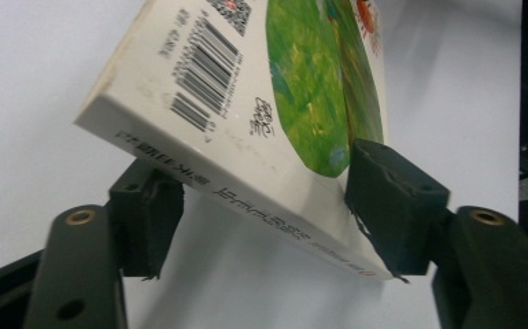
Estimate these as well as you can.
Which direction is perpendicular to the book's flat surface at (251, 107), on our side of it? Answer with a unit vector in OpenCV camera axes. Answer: [0.69, -0.19, -0.70]
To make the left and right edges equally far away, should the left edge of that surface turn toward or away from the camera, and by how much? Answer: Turn it 44 deg away from the camera
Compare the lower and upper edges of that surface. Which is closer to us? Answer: Lower
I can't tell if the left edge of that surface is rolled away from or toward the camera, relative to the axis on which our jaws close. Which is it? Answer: Toward
